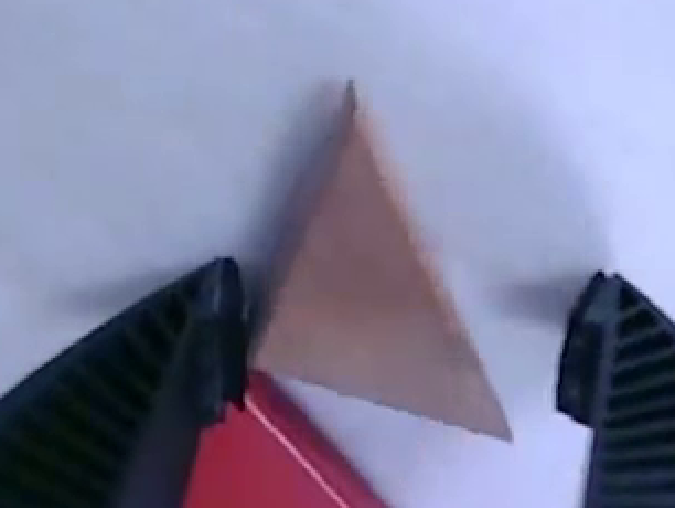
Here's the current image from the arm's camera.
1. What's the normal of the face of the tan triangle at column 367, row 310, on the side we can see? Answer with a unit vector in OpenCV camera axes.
[0.10, 0.42, -0.90]
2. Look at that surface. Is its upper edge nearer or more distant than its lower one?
nearer
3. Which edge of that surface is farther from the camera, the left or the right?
the right edge
